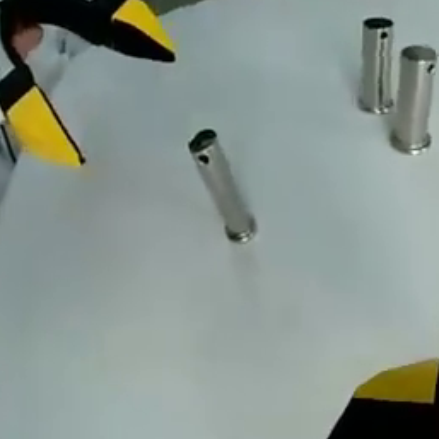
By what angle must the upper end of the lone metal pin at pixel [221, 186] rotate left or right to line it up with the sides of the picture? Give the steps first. Ends: upper [197, 132]; lower [249, 240]
Result: Turn it 25° right
